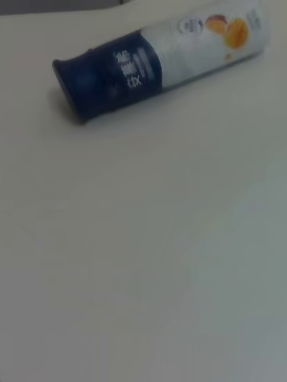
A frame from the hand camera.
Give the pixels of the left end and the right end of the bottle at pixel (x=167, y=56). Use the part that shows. (x=66, y=94) and (x=266, y=18)
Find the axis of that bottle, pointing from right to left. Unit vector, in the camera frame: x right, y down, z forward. [-0.90, 0.42, -0.11]
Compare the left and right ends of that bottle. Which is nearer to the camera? left
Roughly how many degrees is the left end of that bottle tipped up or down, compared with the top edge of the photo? down by 21 degrees
